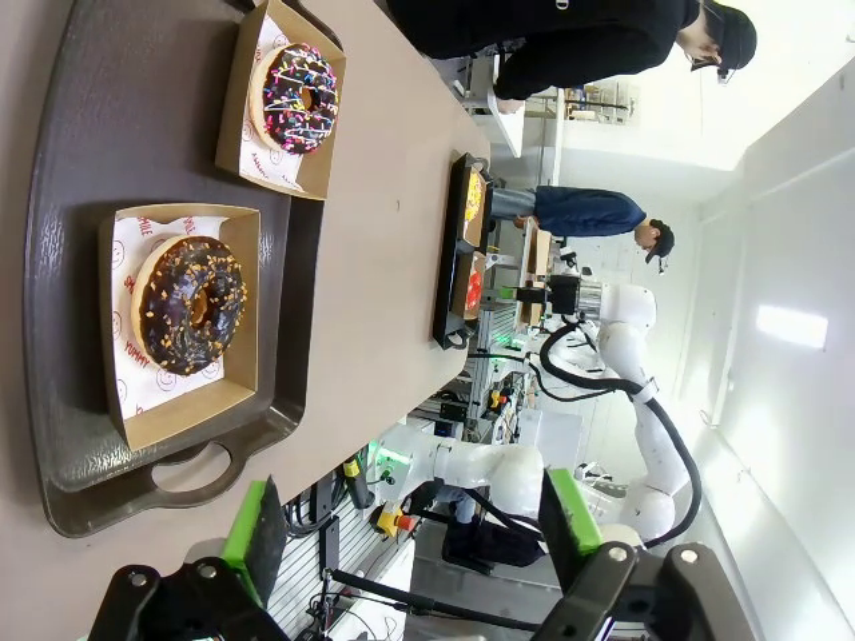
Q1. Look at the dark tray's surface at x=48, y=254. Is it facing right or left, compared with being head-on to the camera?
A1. Right.

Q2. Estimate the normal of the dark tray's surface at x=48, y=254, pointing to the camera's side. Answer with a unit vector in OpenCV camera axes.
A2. [0.94, 0.15, -0.31]

